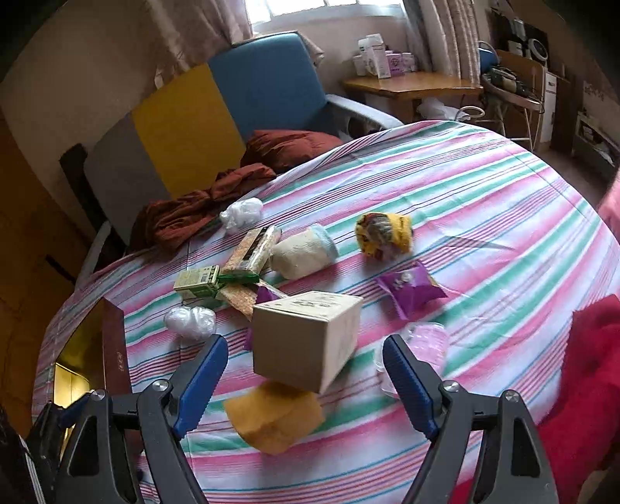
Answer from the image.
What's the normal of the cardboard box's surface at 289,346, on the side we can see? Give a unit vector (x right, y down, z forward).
(-0.38, 0.01, -0.92)
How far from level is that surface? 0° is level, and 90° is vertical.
41°
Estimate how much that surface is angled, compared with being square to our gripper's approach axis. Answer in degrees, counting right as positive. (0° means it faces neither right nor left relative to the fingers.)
-24
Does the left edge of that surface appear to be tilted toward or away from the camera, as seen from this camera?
away from the camera
